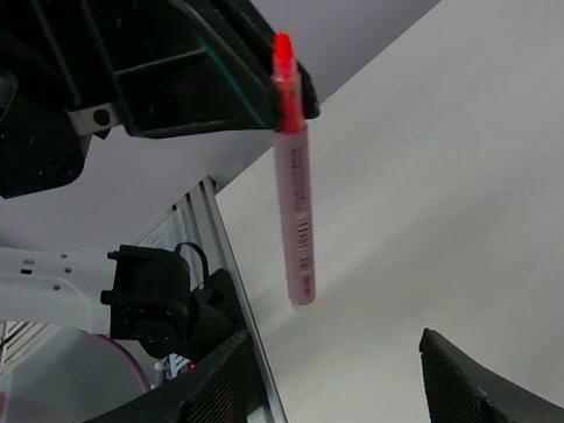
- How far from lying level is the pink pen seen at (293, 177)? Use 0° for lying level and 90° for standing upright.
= 55 degrees
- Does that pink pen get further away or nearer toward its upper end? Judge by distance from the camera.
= nearer
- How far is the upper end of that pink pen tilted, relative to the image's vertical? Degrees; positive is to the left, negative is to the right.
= 4
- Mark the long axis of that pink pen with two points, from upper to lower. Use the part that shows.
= (285, 33) and (301, 305)
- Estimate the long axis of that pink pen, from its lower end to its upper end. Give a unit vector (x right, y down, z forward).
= x=-0.06, y=-0.82, z=-0.58
